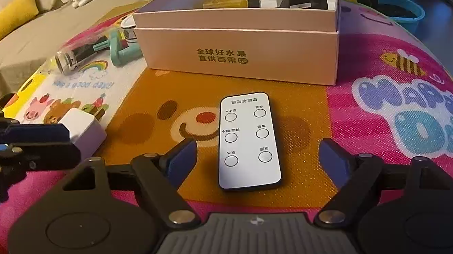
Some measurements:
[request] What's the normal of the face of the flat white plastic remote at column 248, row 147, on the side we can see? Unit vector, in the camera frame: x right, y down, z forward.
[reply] (-0.21, -0.65, -0.73)
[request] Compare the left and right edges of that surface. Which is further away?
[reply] left
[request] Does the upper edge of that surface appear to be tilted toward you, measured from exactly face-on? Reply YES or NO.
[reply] NO
